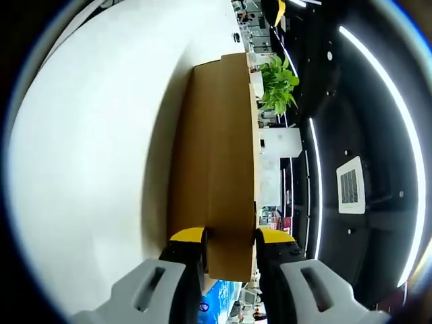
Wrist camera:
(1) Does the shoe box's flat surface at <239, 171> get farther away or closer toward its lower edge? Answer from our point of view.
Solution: closer
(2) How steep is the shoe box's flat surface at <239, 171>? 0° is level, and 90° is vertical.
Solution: 85°
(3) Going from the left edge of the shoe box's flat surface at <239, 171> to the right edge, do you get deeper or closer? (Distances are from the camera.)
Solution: closer
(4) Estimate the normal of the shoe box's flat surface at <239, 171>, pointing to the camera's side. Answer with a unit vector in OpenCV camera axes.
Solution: x=-0.43, y=-0.26, z=-0.86
